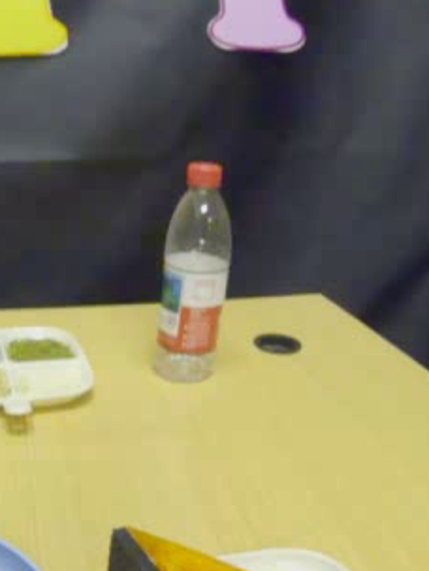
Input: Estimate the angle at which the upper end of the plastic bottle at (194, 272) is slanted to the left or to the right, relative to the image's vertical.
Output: to the right by 6°
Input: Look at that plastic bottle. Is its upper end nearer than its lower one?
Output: yes
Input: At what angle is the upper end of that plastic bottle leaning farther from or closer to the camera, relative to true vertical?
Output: farther from the camera by 4°
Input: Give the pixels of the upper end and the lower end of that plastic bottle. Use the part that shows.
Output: (203, 162) and (179, 381)
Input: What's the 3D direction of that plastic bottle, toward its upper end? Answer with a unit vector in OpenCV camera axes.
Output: (0.11, -0.97, -0.22)
